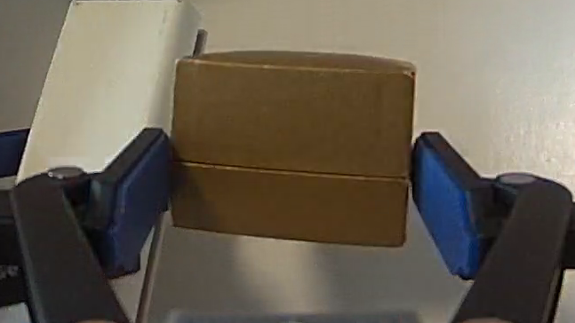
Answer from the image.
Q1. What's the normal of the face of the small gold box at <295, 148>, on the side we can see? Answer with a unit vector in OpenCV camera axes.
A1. x=-0.22, y=-0.07, z=-0.97

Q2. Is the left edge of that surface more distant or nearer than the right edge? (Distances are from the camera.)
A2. more distant

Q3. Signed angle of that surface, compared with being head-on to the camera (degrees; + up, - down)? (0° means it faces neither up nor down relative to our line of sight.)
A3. 5

